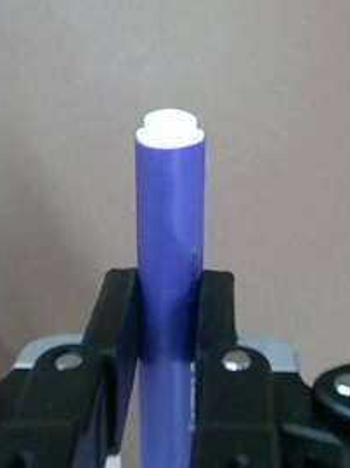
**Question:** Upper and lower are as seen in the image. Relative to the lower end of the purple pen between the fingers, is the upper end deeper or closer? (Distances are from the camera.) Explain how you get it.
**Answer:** Ends: upper (173, 109); lower (164, 467)
Axis, lower to upper (right, down, forward): x=0.02, y=-0.90, z=-0.43
Result: Closer.

